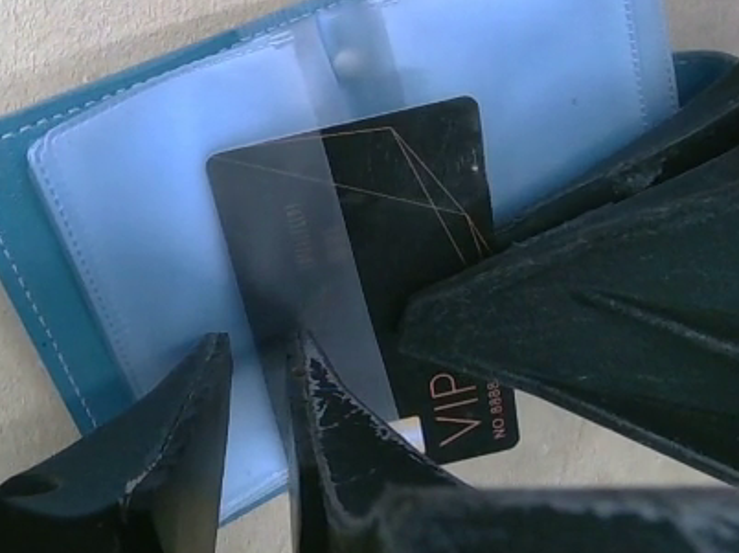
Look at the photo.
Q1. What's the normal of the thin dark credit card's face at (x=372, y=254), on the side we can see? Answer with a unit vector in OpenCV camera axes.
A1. (0.22, 0.33, -0.92)

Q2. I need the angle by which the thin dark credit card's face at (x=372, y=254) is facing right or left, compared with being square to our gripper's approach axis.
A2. 7 deg right

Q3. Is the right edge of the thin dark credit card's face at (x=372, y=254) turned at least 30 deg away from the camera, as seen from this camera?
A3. no

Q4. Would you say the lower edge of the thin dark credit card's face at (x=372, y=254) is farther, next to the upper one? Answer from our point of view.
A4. yes

